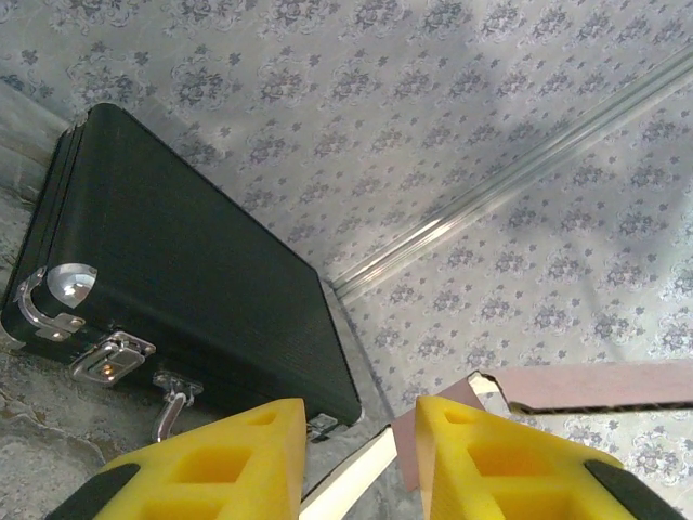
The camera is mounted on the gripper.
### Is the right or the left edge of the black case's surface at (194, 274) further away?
right

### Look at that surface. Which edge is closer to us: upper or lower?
lower

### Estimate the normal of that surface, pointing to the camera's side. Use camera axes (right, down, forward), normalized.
(0.81, -0.53, -0.23)

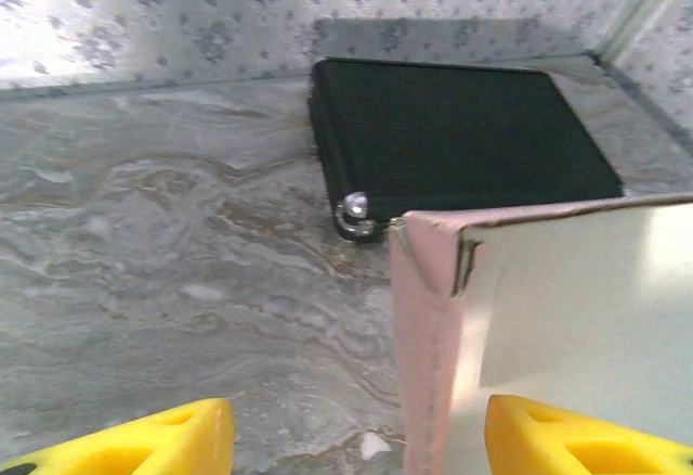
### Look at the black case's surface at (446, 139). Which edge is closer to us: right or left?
left

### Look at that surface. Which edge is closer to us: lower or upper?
lower

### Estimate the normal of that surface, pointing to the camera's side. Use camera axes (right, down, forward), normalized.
(0.18, -0.56, -0.81)

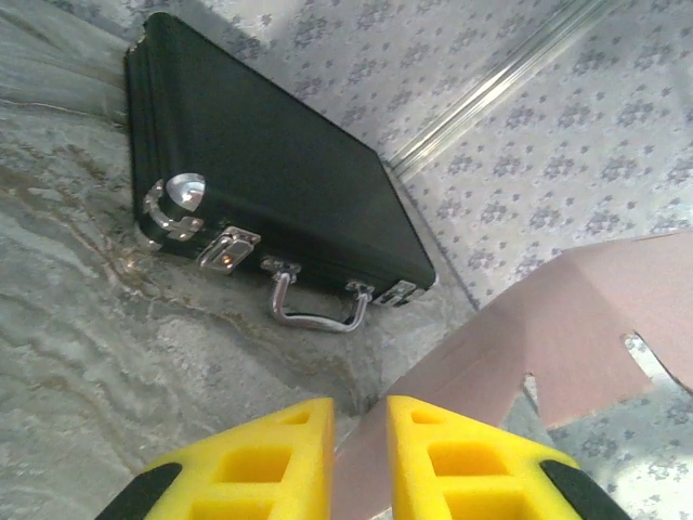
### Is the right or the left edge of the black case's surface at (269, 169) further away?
right

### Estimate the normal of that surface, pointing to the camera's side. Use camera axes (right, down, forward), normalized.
(0.70, -0.53, -0.47)

